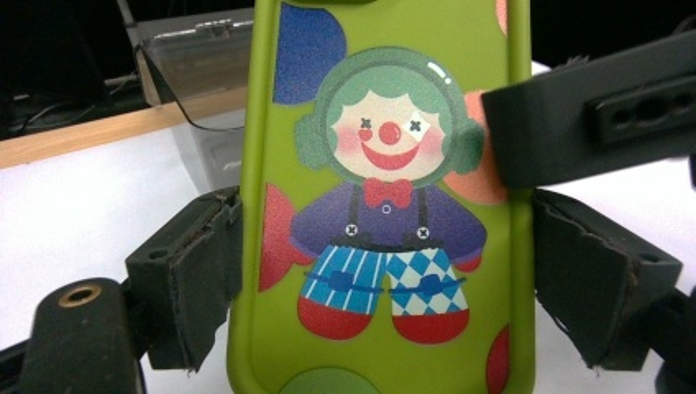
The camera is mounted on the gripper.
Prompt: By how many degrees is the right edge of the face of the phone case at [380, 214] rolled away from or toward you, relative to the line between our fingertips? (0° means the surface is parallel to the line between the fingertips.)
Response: 0 degrees

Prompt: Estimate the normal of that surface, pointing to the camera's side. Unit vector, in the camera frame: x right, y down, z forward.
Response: (0.01, -0.11, -0.99)

